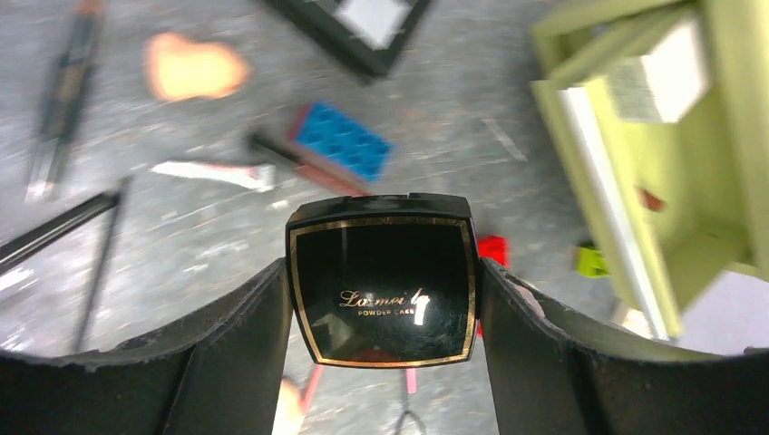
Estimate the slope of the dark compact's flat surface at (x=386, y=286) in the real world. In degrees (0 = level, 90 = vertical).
27°
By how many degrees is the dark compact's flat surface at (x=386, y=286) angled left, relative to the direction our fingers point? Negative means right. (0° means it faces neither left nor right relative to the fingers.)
1
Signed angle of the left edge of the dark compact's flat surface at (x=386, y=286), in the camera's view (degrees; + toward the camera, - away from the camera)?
-2
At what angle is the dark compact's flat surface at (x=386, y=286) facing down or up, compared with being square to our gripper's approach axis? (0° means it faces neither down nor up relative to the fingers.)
35° up
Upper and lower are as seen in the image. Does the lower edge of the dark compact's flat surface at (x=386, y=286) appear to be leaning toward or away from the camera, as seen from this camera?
away from the camera
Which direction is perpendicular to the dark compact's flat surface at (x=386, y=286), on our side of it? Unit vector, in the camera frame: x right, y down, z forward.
[-0.03, 0.27, -0.96]
